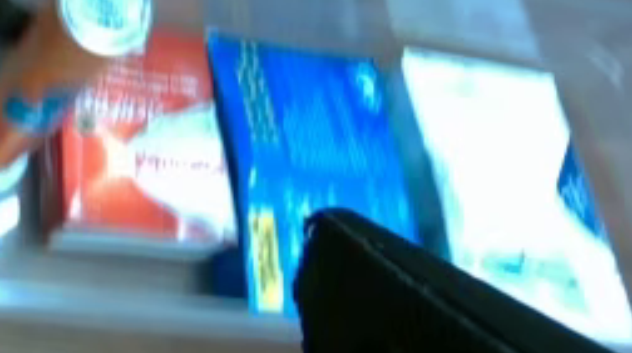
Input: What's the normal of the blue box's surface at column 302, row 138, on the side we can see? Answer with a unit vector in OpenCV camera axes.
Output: [0.56, -0.34, -0.76]
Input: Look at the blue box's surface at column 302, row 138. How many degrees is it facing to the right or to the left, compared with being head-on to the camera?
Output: Right by 36 degrees
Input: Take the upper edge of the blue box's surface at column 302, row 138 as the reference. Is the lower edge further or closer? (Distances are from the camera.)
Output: Closer
